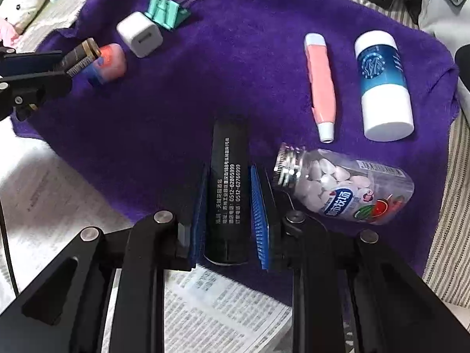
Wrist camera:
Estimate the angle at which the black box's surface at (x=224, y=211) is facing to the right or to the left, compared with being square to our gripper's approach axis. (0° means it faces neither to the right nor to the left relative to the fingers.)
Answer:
Left by 5 deg
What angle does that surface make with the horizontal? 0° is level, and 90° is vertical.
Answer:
5 deg
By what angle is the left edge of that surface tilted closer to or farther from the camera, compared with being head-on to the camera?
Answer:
Farther by 4 deg
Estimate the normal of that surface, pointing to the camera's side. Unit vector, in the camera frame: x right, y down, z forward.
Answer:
(-0.03, -0.22, -0.98)
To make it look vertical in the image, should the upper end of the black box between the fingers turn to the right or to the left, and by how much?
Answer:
Turn it left by 3 deg
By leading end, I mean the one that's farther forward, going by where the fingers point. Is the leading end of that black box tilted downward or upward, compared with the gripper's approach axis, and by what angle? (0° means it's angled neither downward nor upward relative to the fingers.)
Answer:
Up by 44 deg
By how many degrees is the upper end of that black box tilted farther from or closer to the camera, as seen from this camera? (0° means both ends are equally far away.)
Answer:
Farther by 12 deg
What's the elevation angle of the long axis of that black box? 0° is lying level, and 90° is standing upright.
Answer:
7 deg
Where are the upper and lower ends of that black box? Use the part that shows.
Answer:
(x=233, y=117) and (x=225, y=266)
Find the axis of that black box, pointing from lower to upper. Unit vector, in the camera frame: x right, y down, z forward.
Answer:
(0.04, -0.97, 0.26)
